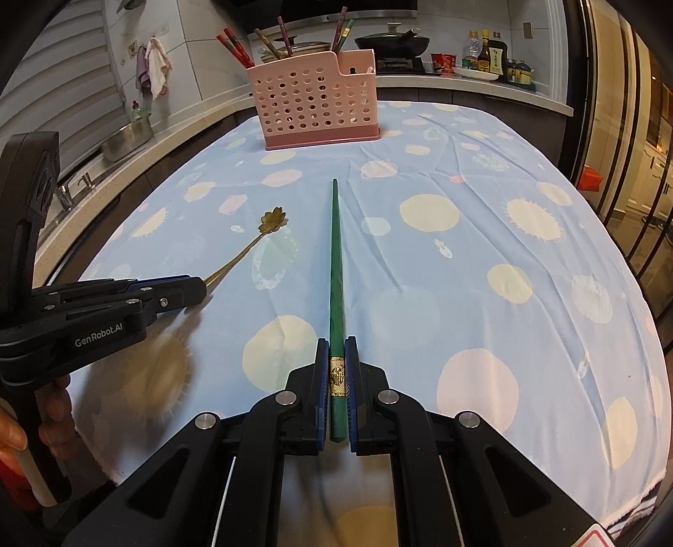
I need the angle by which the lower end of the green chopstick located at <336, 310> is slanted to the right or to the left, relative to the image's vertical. 1° right
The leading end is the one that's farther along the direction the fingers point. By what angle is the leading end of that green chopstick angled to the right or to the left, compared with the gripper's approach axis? 1° left
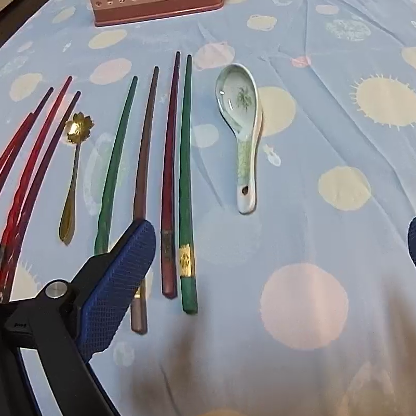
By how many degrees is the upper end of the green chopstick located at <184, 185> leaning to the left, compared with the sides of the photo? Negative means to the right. 0
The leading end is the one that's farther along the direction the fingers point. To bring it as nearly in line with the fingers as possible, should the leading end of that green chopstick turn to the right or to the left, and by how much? turn it 13° right
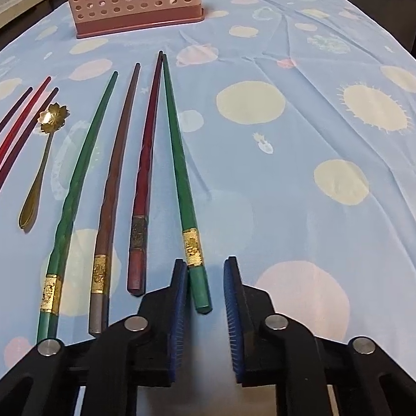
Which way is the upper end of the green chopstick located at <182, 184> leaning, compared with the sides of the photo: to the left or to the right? left
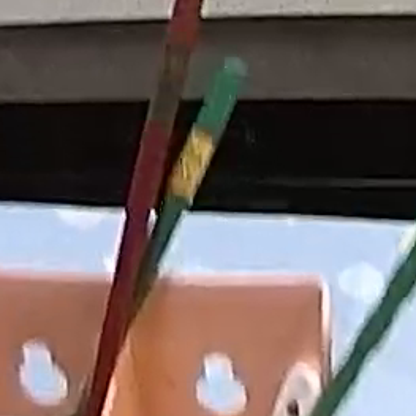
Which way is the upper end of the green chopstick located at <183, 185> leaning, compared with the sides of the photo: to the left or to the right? right
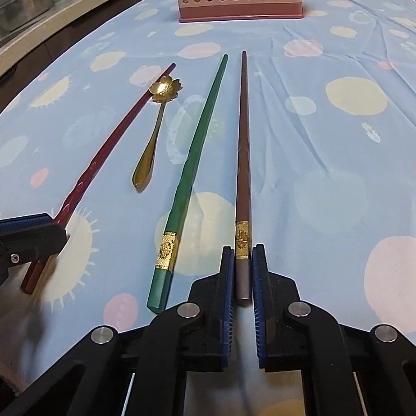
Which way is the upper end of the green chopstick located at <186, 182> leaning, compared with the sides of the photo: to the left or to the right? right
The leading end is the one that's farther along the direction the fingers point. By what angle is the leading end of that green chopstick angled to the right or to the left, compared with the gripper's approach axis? 6° right
